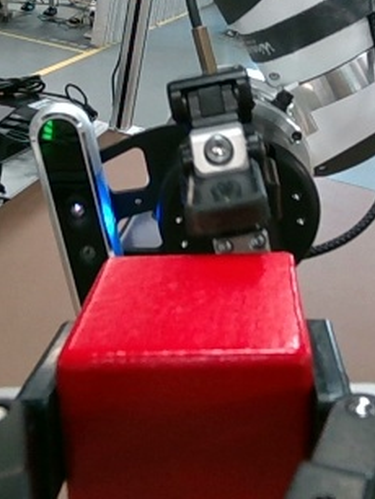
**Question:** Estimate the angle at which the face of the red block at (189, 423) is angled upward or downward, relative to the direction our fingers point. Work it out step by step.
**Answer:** Normal (right, down, forward): [-0.08, 0.34, -0.93]
Fingers: [0.08, -0.29, 0.95]
Result: downward by 3°

